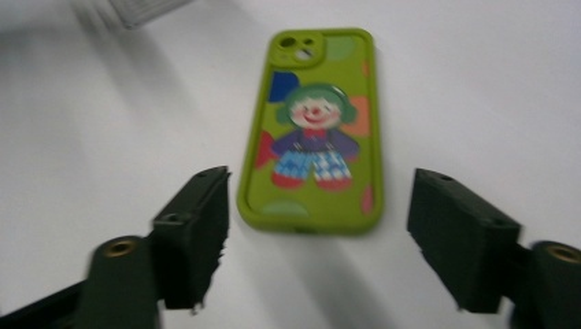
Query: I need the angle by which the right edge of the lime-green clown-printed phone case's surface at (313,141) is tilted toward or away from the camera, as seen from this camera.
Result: toward by 4°
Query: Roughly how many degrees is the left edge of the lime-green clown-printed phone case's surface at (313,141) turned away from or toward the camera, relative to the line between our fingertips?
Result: away by 7°
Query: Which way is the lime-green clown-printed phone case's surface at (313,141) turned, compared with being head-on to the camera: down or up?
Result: up
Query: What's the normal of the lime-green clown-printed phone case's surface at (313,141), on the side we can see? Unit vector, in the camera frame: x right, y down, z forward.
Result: (-0.12, -0.52, -0.85)
